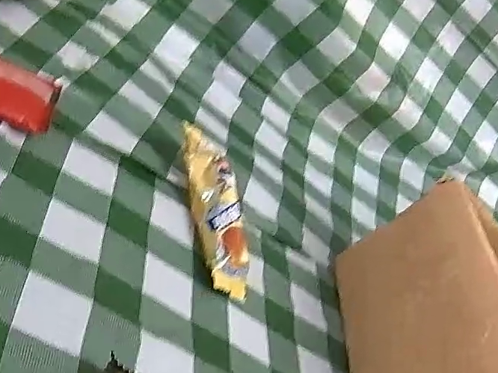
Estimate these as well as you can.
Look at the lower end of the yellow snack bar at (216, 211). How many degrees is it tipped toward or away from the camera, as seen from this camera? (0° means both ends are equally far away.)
Toward by 27 degrees.
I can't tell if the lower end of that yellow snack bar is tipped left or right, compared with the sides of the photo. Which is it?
Right.
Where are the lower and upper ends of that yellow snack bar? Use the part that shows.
(235, 302) and (194, 121)
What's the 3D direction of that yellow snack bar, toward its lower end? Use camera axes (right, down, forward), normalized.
(0.21, 0.86, -0.47)
